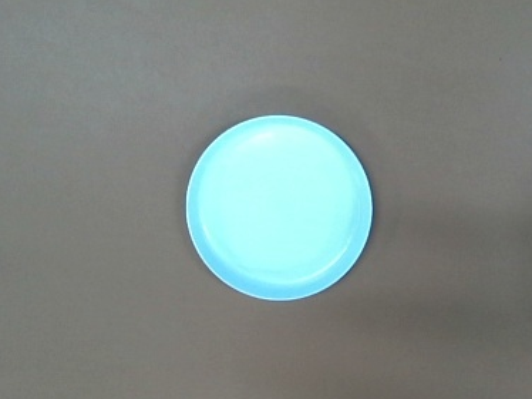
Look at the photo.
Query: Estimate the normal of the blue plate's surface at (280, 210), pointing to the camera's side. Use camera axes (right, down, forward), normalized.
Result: [-0.09, 0.12, -0.99]
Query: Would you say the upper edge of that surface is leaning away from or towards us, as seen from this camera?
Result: towards us
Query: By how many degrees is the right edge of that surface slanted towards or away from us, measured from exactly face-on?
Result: towards us by 4 degrees
